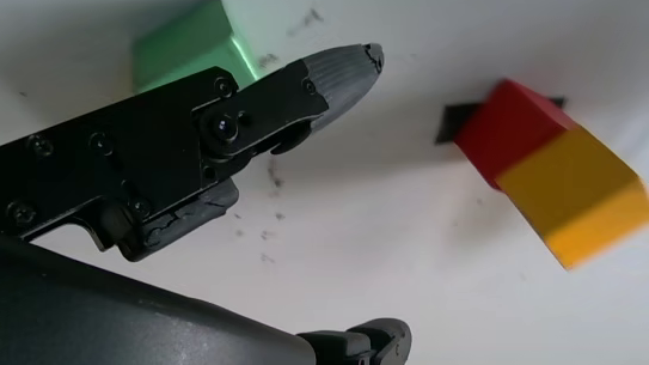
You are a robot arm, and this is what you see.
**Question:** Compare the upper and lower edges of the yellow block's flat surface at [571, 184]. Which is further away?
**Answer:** upper

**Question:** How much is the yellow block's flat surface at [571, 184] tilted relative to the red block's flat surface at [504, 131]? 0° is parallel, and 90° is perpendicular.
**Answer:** 16 deg

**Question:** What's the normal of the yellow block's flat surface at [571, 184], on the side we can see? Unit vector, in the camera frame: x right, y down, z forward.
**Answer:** [-0.64, -0.35, -0.68]

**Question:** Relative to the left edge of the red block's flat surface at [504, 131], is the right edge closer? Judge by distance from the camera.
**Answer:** yes

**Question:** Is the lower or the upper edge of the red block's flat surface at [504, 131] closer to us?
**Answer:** lower

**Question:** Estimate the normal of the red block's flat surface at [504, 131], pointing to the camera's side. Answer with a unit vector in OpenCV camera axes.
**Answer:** [-0.82, -0.31, -0.47]

